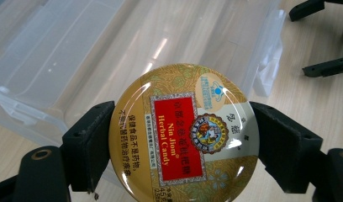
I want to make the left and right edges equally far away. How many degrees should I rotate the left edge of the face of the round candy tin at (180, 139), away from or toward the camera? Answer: turn it 6° away from the camera
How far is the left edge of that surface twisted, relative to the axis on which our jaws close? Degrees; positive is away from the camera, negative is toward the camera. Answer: -1
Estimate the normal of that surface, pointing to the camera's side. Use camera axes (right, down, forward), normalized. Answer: (0.05, -0.13, -0.99)
